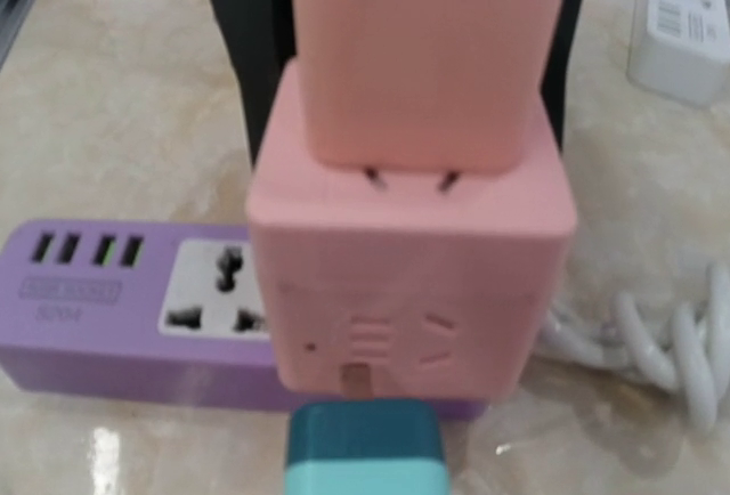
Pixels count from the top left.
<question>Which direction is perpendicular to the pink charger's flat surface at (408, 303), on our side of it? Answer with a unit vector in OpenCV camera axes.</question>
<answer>(-0.03, 0.67, -0.74)</answer>
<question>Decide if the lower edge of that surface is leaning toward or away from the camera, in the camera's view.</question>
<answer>away</answer>
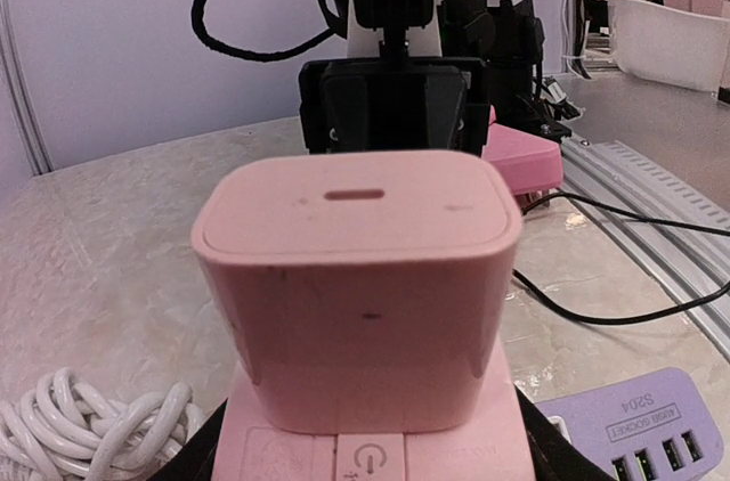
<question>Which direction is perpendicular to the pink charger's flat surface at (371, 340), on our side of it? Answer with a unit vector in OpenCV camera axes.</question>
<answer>(-0.01, 0.56, -0.83)</answer>
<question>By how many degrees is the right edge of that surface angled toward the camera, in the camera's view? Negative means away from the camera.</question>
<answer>0</answer>
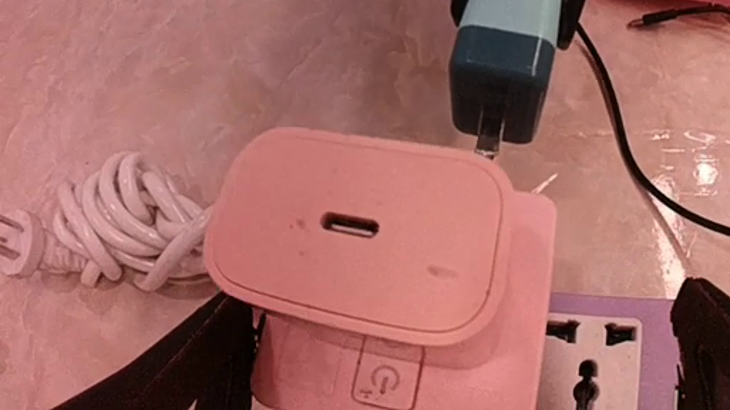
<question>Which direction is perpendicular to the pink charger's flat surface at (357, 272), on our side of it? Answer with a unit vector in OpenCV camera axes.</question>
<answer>(-0.21, -0.31, -0.93)</answer>
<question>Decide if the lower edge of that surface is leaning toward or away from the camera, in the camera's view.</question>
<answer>toward</answer>
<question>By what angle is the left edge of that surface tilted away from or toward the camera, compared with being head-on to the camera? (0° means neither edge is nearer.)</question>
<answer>14° away</answer>
